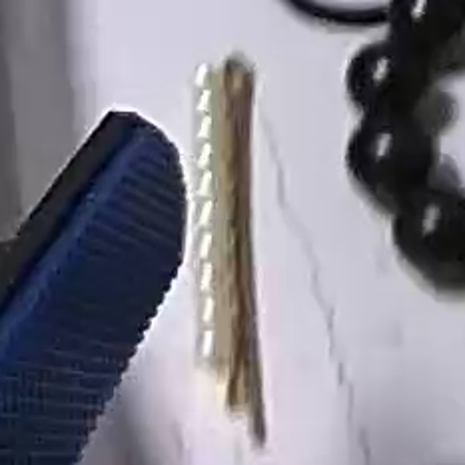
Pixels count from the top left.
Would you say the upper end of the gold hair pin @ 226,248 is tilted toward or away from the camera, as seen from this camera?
away from the camera
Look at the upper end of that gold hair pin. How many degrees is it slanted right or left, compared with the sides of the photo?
2° left
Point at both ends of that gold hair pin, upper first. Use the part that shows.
222,54 and 236,441
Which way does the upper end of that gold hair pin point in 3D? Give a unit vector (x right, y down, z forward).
(-0.01, -0.87, 0.50)
